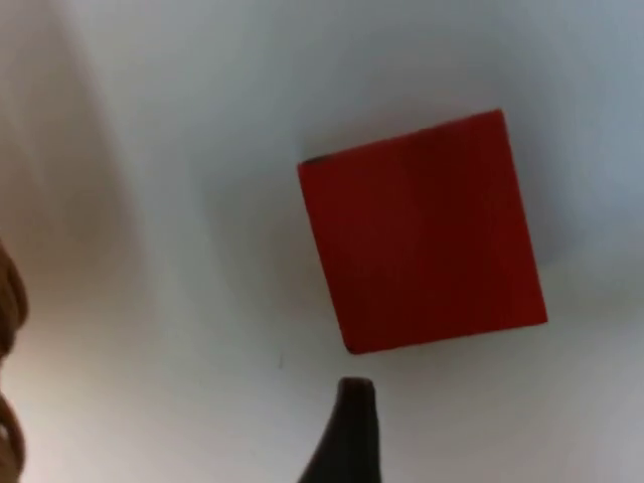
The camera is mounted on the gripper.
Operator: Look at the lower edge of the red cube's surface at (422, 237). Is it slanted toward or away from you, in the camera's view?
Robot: Away
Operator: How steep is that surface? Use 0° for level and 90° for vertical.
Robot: 1 degree
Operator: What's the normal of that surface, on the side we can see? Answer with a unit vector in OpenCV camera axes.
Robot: x=-0.24, y=0.16, z=-0.96
